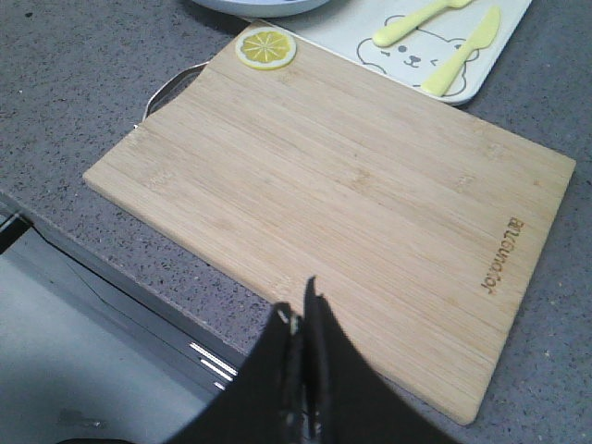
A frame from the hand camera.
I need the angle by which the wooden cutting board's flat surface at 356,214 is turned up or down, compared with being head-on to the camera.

Up by 32 deg

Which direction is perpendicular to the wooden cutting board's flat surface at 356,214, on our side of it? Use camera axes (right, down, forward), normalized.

[0.03, -0.50, -0.86]

